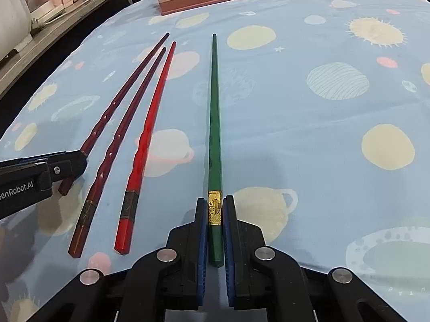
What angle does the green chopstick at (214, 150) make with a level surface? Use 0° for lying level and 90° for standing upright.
3°.
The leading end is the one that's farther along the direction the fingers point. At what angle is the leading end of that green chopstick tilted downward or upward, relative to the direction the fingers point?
Upward by 31°.
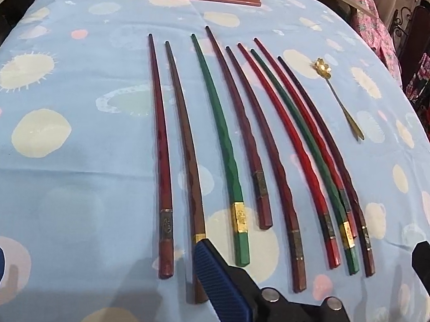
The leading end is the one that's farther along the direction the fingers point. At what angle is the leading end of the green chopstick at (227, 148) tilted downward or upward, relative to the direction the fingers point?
Upward by 44°.
